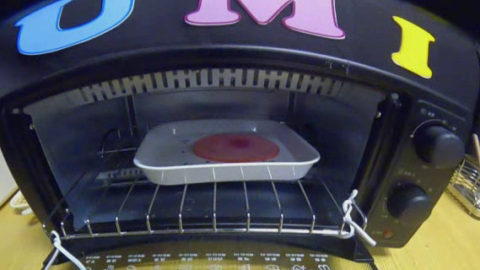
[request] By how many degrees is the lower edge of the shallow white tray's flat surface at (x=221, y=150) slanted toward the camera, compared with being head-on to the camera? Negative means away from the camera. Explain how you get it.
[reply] Normal (right, down, forward): [0.03, -0.93, -0.36]
Result: 65
